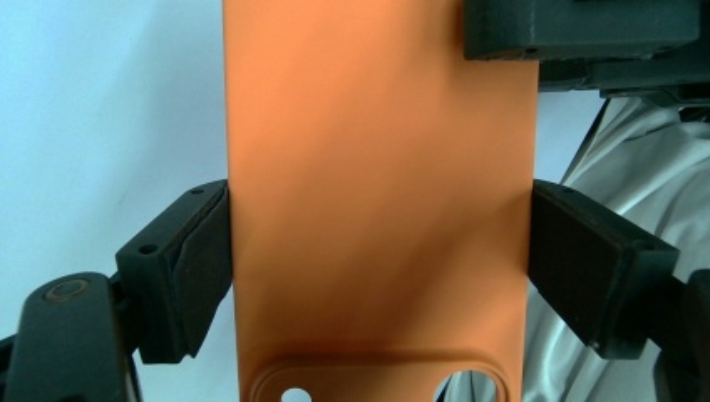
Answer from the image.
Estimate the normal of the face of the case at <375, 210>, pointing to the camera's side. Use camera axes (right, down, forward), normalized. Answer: x=0.02, y=0.12, z=-0.99
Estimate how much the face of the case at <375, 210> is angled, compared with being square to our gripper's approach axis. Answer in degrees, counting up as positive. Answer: 11
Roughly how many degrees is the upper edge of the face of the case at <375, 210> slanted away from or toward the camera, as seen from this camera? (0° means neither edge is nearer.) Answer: 8 deg toward the camera
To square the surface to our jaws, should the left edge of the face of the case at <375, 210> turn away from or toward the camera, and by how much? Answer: Turn it 1 deg away from the camera
